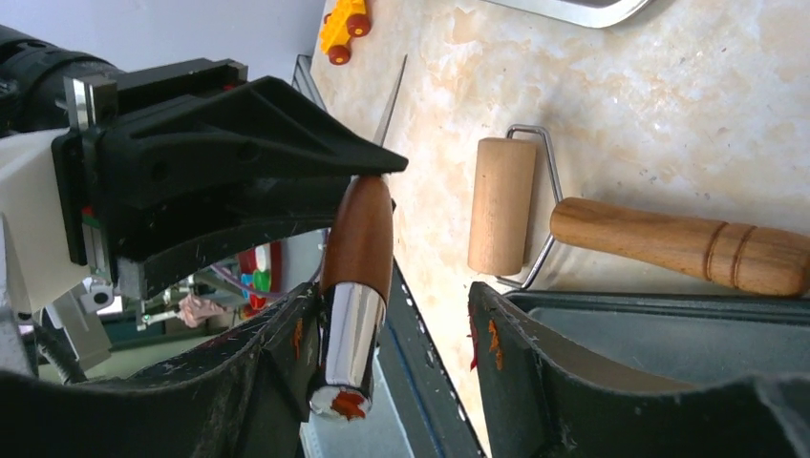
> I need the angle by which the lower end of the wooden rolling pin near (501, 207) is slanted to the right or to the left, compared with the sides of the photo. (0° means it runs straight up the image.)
6 deg to the left.
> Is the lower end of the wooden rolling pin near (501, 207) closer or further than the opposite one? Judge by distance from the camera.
Further.
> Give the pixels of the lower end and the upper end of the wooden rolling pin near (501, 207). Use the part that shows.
(494, 275) and (509, 138)
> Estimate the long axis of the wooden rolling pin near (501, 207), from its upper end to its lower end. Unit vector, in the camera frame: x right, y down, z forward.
x=-0.05, y=0.97, z=0.23
